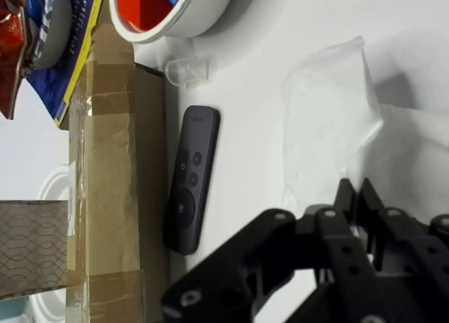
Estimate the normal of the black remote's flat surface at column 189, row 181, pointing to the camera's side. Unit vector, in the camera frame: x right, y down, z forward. x=-0.72, y=-0.09, z=-0.68
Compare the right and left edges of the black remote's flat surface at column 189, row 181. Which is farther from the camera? The left edge.
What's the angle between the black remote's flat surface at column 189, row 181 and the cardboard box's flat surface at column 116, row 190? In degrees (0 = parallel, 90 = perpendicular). 44°.
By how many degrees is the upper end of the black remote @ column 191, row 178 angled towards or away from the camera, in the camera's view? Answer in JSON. {"direction": "towards", "degrees": 6}
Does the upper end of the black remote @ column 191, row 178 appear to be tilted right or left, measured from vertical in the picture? Right.
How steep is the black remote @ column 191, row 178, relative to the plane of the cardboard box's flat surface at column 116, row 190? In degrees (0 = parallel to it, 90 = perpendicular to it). 12°.
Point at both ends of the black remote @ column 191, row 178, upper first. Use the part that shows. column 203, row 105 and column 178, row 254
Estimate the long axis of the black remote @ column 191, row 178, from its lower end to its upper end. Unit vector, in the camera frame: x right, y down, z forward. x=0.16, y=-0.99, z=-0.03
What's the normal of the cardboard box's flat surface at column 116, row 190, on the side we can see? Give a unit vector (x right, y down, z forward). x=-0.05, y=-0.18, z=-0.98
